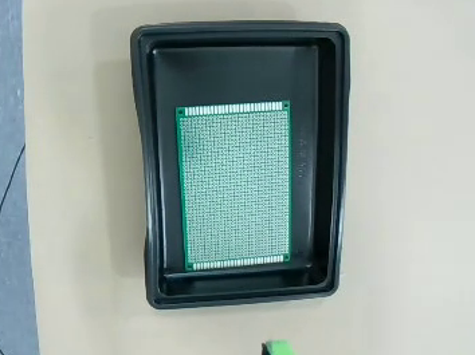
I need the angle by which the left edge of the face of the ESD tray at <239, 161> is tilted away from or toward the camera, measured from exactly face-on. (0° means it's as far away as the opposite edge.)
toward by 12 degrees
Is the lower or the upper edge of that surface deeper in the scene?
lower
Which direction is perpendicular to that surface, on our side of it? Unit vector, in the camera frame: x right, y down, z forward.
x=0.20, y=0.25, z=-0.95
